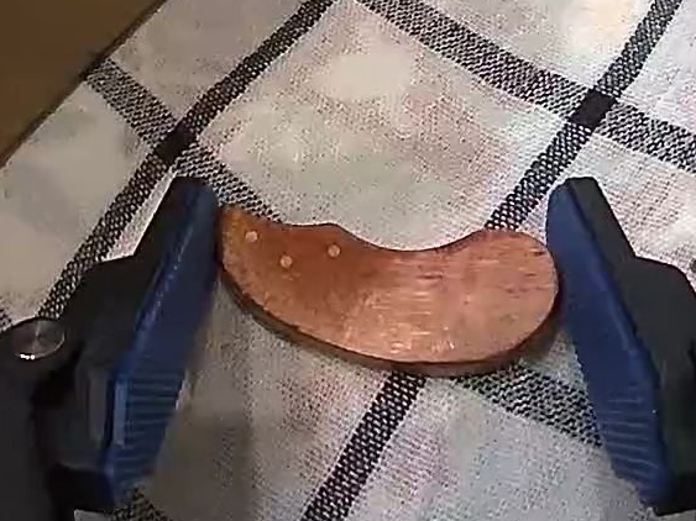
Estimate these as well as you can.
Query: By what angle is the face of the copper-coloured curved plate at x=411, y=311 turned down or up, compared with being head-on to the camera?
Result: Up by 6 degrees.
